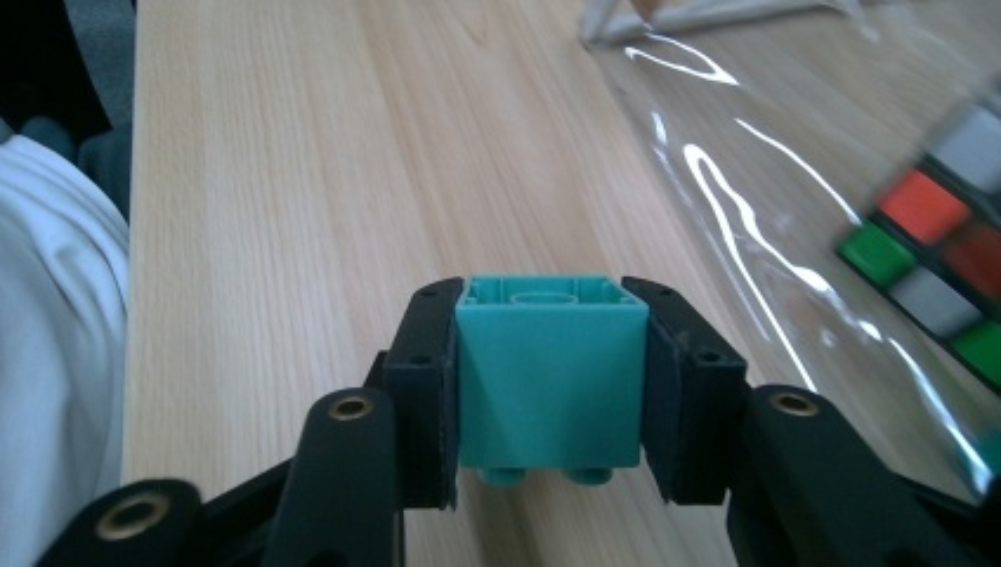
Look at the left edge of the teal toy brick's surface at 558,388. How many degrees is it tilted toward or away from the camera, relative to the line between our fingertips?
away from the camera by 1 deg
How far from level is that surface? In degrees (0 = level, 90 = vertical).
31 deg
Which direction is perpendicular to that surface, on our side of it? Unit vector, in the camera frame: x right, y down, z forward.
[-0.01, 0.04, -1.00]
